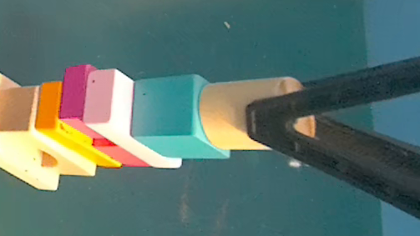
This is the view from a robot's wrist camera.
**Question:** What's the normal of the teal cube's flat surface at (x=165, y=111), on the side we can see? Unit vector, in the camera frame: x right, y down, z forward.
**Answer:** (-0.33, -0.38, -0.86)

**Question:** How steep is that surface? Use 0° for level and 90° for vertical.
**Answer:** 85°

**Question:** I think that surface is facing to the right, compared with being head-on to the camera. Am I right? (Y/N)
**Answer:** N

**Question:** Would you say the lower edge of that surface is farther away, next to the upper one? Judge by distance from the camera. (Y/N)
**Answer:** N

